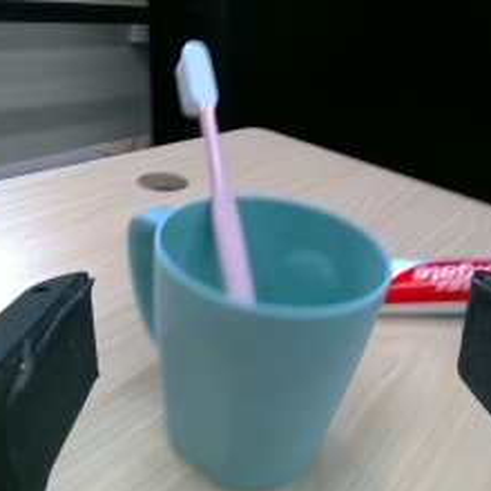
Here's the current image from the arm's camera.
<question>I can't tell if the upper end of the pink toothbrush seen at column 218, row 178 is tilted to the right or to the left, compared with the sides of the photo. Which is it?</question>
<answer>to the left</answer>
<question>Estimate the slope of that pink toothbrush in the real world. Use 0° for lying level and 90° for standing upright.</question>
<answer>44 degrees</answer>
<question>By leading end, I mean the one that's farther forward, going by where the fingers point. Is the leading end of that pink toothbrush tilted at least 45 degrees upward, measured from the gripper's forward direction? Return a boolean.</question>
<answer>true</answer>
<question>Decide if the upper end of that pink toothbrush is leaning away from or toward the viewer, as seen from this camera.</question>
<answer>away from the viewer</answer>
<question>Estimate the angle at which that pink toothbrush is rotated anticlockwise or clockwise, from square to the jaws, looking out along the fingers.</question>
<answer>13 degrees anticlockwise</answer>
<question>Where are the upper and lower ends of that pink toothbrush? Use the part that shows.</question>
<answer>column 189, row 41 and column 243, row 304</answer>
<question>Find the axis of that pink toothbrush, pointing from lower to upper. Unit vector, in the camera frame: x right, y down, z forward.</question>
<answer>x=-0.20, y=-0.95, z=0.22</answer>
